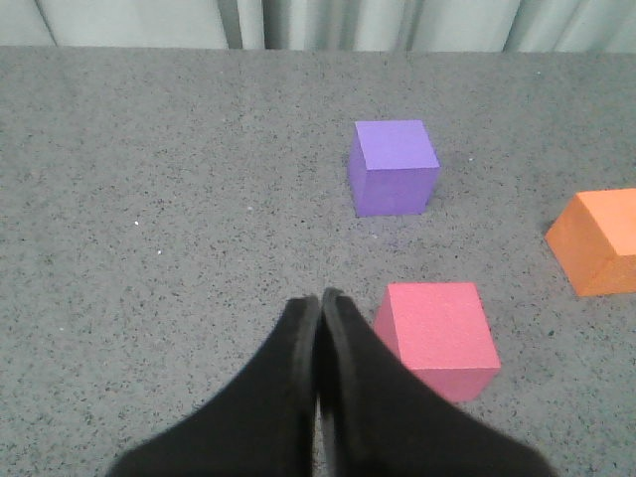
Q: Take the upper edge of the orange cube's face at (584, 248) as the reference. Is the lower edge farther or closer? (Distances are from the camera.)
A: farther
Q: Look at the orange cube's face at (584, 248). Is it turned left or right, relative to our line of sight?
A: left
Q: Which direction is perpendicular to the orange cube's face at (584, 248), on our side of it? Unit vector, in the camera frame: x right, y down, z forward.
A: x=-0.99, y=0.10, z=-0.13
